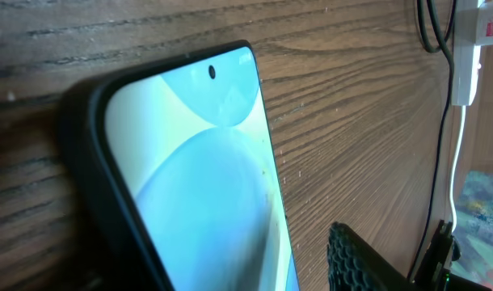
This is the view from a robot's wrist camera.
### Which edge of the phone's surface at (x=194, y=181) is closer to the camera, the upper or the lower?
The upper edge.

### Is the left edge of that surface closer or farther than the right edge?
Closer.

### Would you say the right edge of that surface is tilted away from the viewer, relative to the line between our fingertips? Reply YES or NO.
YES

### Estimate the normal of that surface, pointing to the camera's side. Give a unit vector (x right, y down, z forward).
(0.74, 0.07, -0.67)

